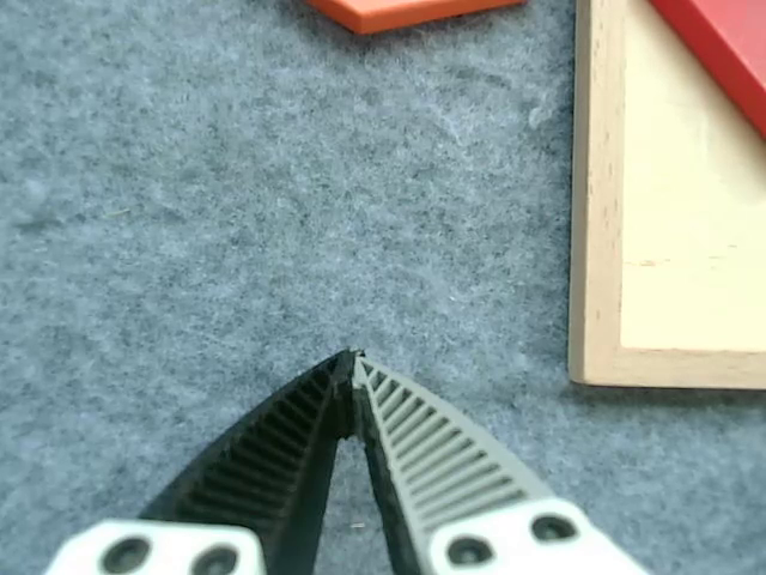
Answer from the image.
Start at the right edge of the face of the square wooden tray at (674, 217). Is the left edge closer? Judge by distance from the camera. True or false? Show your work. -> Normal (right, down, forward): x=0.09, y=-0.05, z=-0.99
Result: True.
